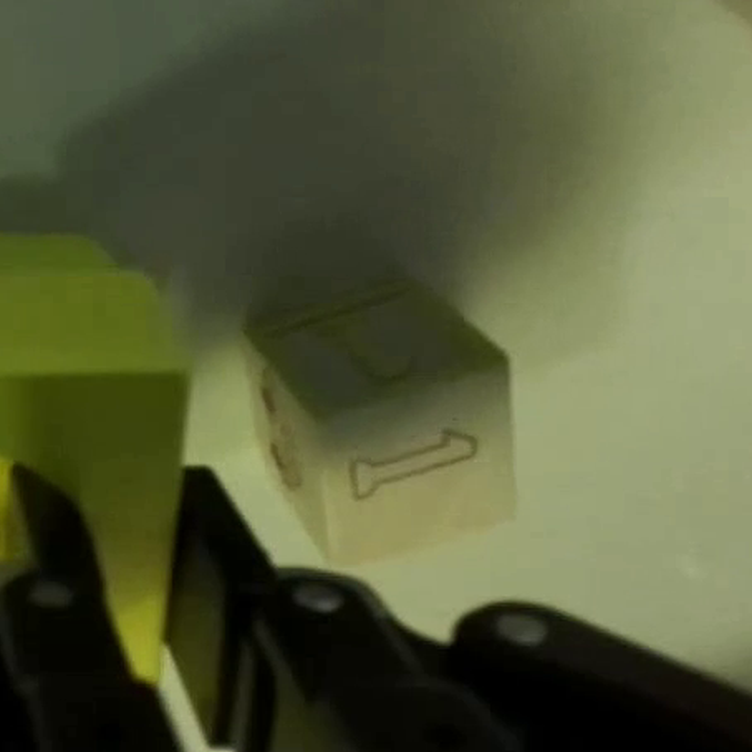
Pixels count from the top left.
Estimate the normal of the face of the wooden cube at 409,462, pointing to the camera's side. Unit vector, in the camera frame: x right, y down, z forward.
x=0.40, y=0.49, z=-0.77
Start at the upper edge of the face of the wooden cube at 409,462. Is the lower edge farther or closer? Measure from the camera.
Farther
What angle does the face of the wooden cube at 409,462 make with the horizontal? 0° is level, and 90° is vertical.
1 degree
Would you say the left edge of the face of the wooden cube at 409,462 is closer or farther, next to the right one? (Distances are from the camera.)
Closer
